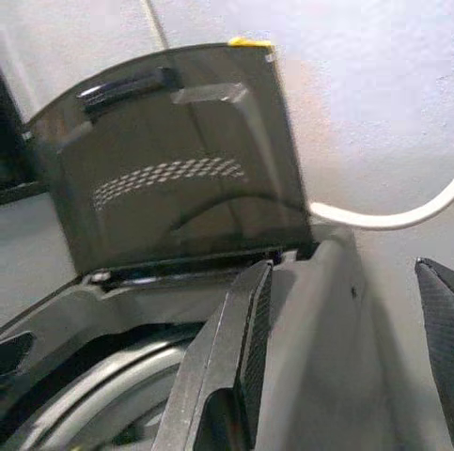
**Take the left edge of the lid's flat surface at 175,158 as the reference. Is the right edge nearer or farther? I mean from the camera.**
Nearer.

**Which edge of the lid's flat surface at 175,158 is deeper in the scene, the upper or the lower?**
Lower.

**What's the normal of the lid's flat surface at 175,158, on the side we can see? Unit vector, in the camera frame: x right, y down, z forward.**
(-0.43, 0.37, -0.82)

